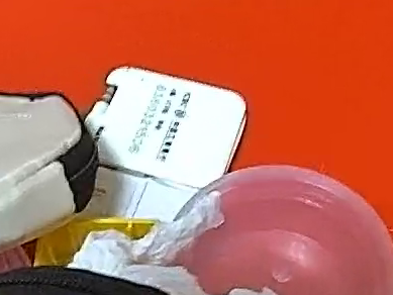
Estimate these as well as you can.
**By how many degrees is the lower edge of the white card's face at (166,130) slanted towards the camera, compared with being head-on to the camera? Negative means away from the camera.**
38

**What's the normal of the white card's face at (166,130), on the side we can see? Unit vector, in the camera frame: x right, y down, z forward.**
[0.03, -0.60, -0.80]

